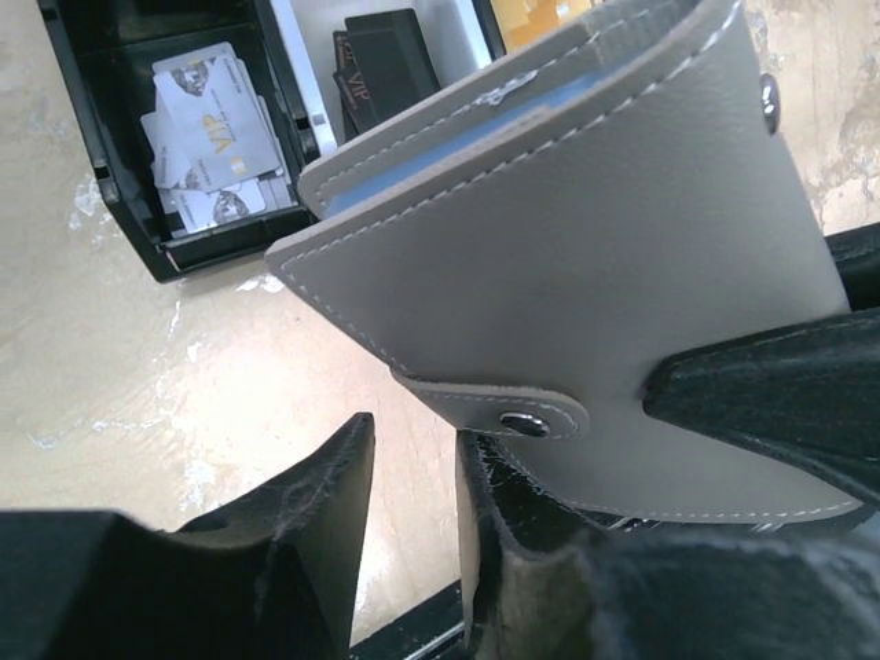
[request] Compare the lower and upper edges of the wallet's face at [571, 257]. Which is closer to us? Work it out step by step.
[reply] Normal (right, down, forward): x=-0.17, y=0.77, z=-0.61
Result: Upper.
